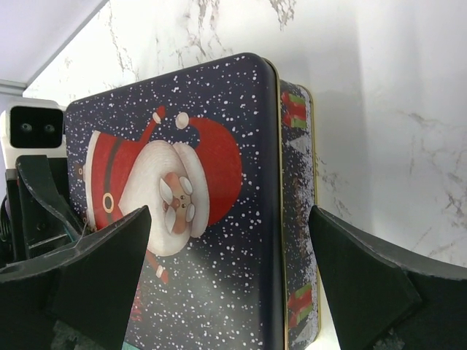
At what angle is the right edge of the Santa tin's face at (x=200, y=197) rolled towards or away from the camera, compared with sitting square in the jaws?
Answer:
32 degrees towards the camera
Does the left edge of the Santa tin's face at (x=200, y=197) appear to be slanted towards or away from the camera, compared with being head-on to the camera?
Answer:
away from the camera
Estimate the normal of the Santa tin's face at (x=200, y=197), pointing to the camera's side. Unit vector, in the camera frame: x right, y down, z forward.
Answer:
(-0.52, 0.03, -0.86)
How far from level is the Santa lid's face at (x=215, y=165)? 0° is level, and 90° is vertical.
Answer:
10 degrees
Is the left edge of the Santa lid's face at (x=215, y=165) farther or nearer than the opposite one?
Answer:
farther
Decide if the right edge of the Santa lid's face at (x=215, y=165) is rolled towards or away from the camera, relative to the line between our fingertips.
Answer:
towards the camera
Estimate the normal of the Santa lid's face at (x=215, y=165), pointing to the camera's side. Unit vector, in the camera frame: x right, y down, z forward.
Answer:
(-0.54, 0.02, -0.84)
